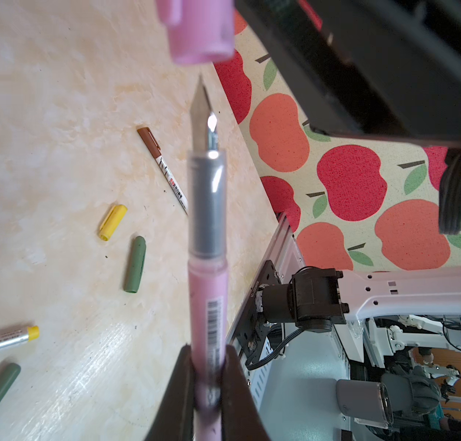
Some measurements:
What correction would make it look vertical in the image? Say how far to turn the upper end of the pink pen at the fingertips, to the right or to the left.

turn it 1° to the right

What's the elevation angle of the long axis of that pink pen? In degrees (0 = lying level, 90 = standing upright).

25°

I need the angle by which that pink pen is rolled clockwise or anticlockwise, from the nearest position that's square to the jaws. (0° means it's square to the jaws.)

1° anticlockwise

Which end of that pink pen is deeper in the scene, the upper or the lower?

the lower end

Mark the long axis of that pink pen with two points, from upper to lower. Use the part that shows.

<204, 77> and <209, 440>

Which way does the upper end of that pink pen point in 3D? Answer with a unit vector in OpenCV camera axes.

[0.02, -0.93, -0.36]

